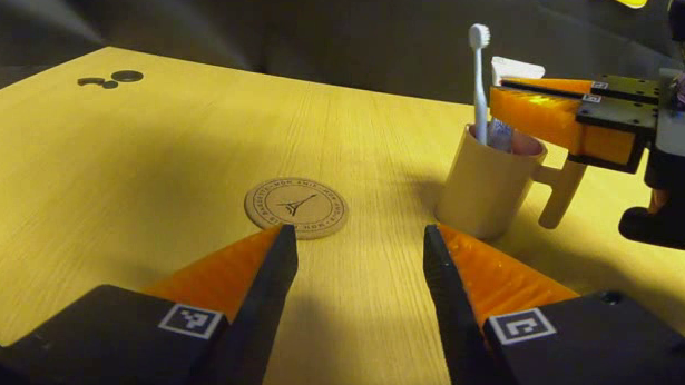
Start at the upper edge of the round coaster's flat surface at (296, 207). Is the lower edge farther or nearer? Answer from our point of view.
Nearer
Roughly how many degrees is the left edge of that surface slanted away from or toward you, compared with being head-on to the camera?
9 degrees toward me
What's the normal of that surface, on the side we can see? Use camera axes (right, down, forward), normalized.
[0.17, -0.75, -0.64]
